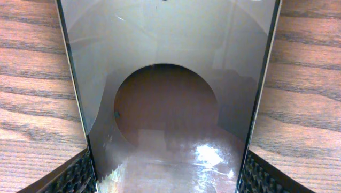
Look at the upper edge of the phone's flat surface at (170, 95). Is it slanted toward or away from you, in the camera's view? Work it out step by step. Normal (right, down, forward): [-0.02, 0.34, -0.94]
Result: toward
